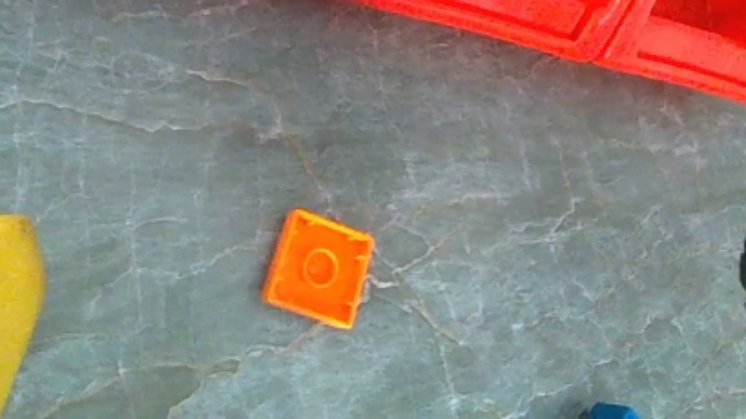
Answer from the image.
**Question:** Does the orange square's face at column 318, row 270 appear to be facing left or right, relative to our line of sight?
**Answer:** right

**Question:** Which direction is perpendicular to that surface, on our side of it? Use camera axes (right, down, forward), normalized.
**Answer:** (0.40, -0.10, -0.91)

